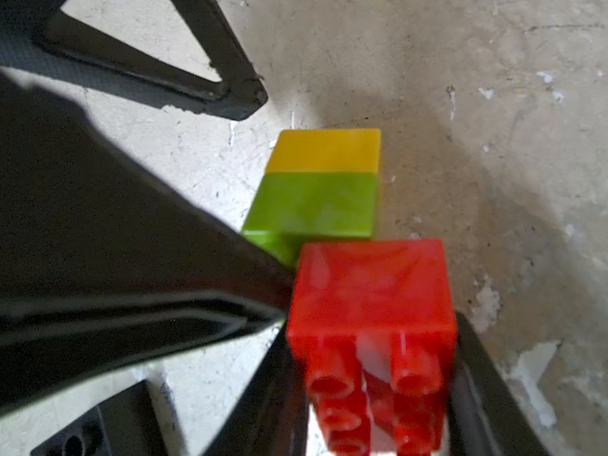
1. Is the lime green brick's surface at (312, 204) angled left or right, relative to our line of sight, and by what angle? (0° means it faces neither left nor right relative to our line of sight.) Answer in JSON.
{"direction": "left", "degrees": 9}
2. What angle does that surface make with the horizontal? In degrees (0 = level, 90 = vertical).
40°
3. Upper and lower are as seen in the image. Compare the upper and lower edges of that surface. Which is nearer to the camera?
lower
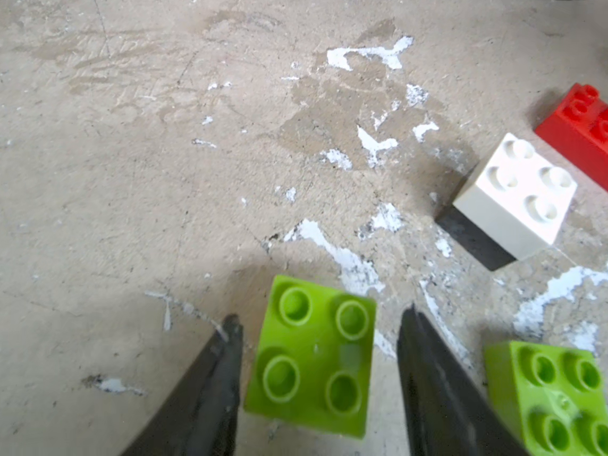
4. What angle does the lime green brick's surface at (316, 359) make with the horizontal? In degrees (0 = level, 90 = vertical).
6°
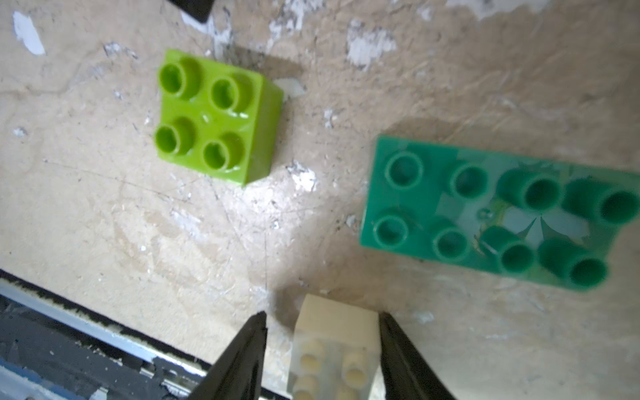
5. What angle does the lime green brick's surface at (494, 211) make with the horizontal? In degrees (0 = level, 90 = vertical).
3°
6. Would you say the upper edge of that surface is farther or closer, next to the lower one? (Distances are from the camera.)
closer
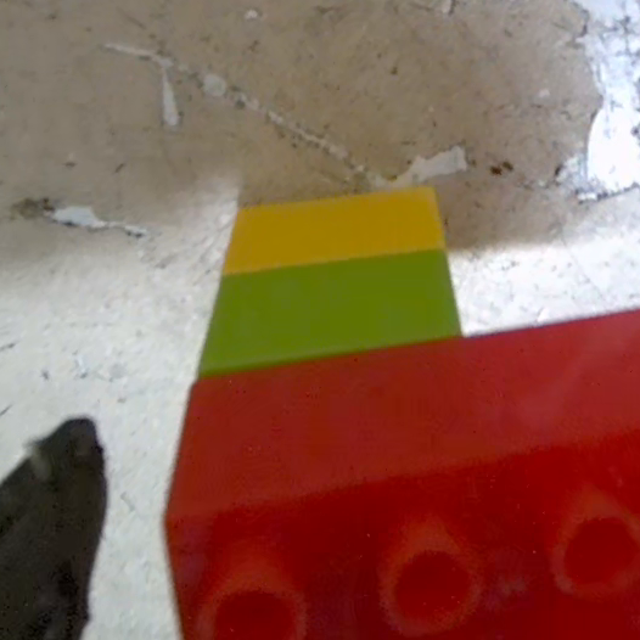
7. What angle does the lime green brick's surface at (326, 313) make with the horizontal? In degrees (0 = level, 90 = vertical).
90°
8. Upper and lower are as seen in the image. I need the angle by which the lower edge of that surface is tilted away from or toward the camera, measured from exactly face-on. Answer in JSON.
{"direction": "toward", "degrees": 58}
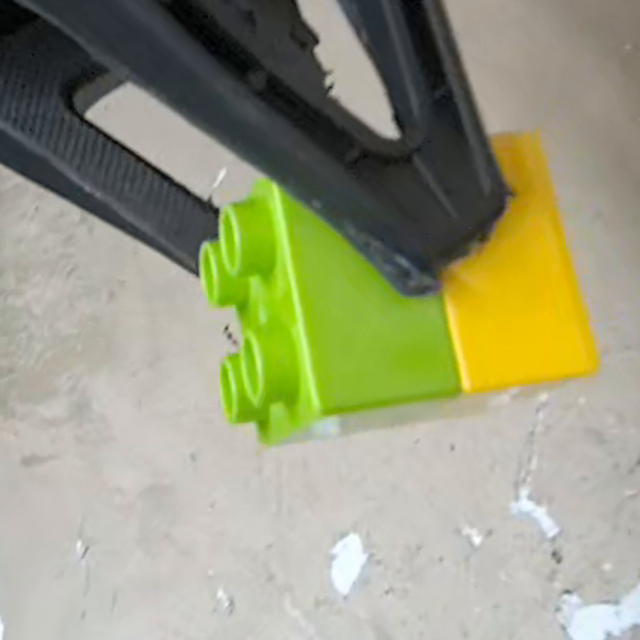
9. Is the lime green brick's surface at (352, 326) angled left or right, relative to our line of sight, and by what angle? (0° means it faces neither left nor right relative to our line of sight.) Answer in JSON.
{"direction": "right", "degrees": 14}
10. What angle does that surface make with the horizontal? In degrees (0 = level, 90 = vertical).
34°
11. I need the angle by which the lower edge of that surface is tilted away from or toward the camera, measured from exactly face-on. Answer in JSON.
{"direction": "toward", "degrees": 14}
